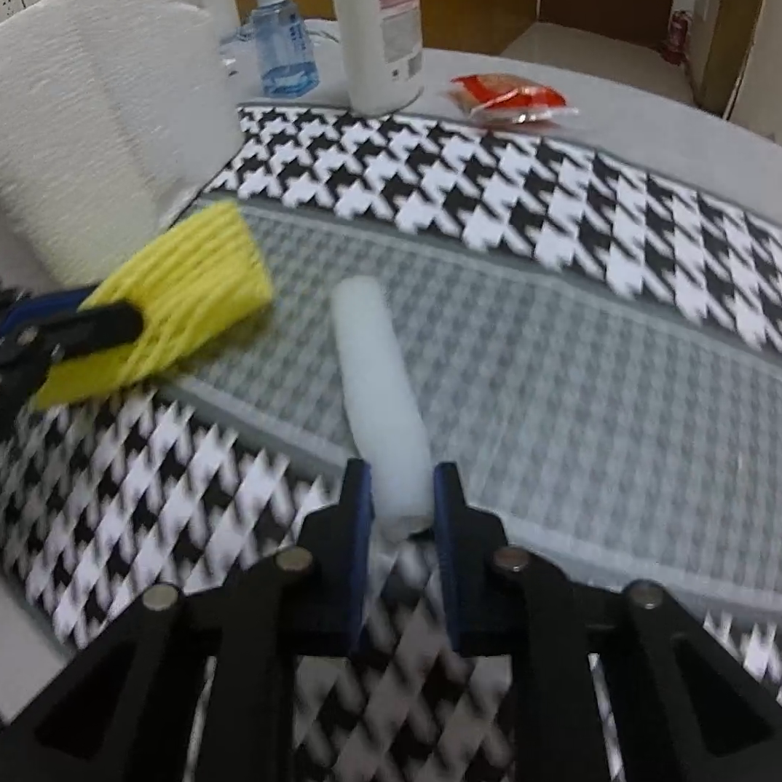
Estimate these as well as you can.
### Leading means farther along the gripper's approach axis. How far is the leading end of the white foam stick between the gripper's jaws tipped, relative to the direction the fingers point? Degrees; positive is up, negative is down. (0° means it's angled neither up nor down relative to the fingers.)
39

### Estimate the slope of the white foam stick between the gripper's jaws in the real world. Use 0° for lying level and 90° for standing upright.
2 deg.

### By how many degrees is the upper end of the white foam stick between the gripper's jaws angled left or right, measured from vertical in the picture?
Left by 13 deg.

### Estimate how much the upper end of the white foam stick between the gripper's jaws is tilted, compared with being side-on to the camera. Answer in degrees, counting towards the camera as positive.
-32

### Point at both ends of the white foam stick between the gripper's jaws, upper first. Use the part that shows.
(x=353, y=277) and (x=414, y=536)

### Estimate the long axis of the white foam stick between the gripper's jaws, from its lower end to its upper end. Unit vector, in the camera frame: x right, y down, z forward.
[-0.21, -0.83, 0.52]

